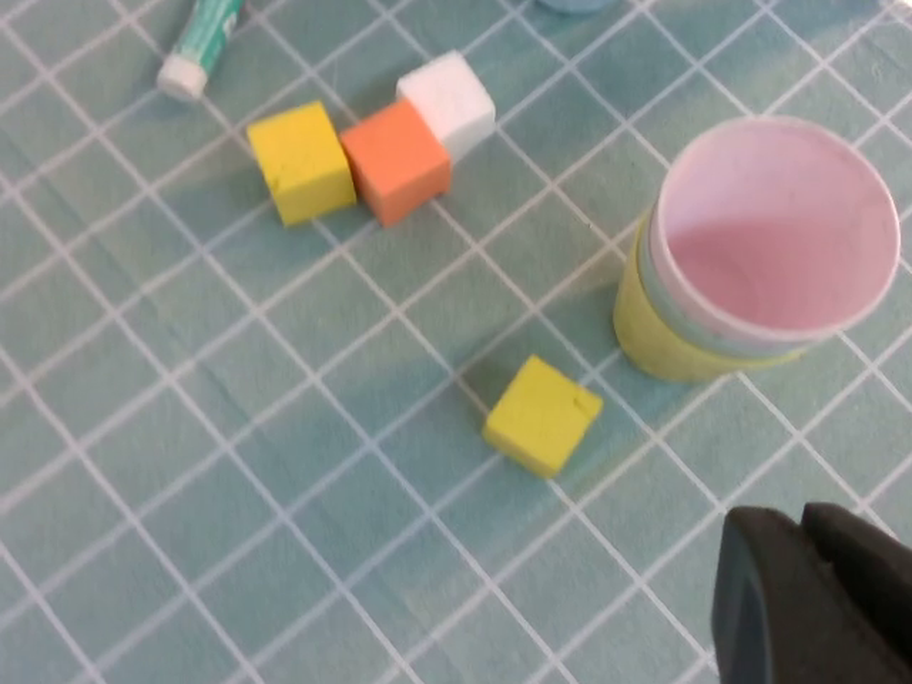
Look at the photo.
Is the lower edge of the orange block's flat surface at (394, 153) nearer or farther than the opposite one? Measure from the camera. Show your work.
Normal (right, down, forward): [0.03, -0.27, -0.96]
Result: Nearer.
